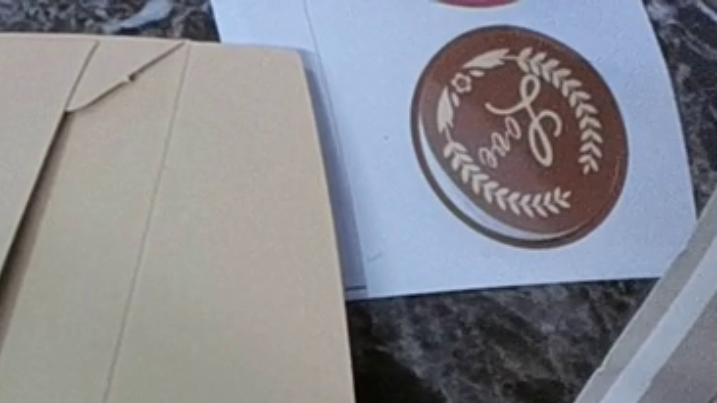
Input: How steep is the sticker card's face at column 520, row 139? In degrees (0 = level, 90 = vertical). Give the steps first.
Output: Normal (right, down, forward): x=0.01, y=-0.22, z=-0.97
Up: x=0.03, y=-0.28, z=-0.96
Result: 4°
